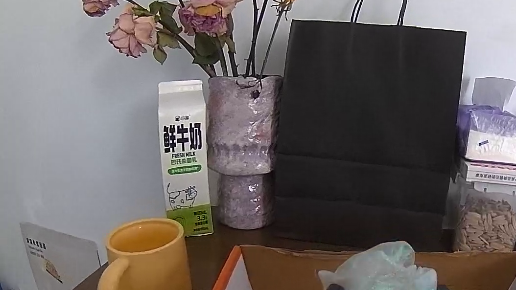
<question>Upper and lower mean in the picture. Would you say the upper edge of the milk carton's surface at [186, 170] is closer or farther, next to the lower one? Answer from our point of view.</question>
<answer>Closer</answer>
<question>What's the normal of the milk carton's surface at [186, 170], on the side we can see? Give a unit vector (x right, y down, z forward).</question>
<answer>(0.27, 0.16, -0.95)</answer>
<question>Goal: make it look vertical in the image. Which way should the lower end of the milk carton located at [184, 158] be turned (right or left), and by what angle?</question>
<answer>Turn it 5 deg left</answer>
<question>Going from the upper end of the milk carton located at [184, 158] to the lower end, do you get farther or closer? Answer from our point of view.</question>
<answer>Farther</answer>
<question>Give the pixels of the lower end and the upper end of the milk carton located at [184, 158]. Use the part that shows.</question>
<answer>[194, 236] and [180, 80]</answer>
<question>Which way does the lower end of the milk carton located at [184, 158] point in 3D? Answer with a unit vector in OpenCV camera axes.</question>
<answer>(0.05, 0.99, 0.16)</answer>
